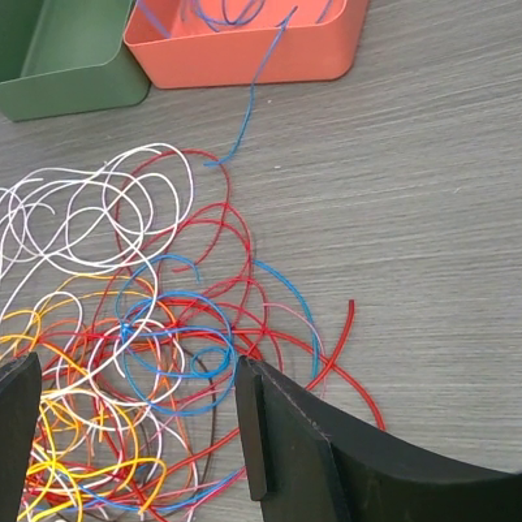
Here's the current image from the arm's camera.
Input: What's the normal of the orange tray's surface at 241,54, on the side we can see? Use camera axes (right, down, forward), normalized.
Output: x=-0.23, y=0.93, z=-0.30
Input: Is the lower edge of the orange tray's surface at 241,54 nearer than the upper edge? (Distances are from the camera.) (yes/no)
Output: No.
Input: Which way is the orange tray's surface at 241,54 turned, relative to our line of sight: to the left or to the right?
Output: To the left.
